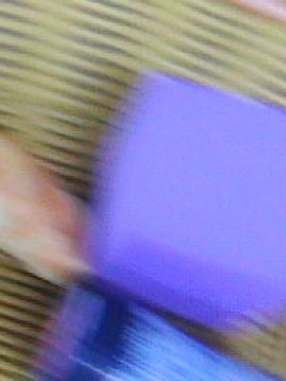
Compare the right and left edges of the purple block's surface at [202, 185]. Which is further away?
right

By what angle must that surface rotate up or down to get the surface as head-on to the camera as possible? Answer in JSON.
{"turn": "down", "degrees": 21}

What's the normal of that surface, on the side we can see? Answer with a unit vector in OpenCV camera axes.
[0.34, -0.33, -0.88]

